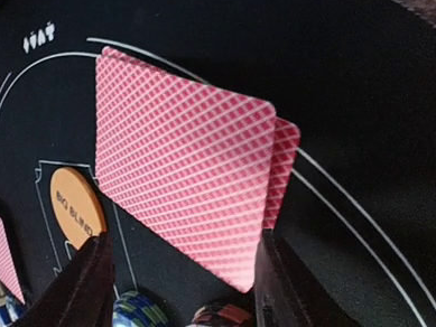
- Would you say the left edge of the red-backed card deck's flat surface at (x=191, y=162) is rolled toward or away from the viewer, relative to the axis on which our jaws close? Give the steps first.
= Normal (right, down, forward): [-0.62, 0.29, -0.73]
Line between the fingertips: [1.00, -0.02, 0.08]
Result: Away.
